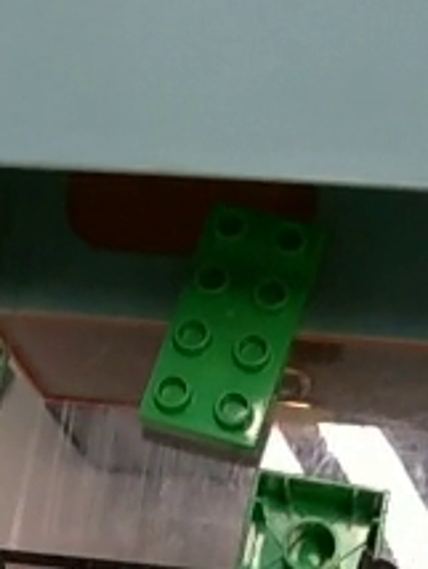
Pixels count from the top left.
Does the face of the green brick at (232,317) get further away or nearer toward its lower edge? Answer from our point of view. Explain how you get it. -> Normal (right, down, forward): x=-0.08, y=-0.42, z=-0.90
Result: nearer
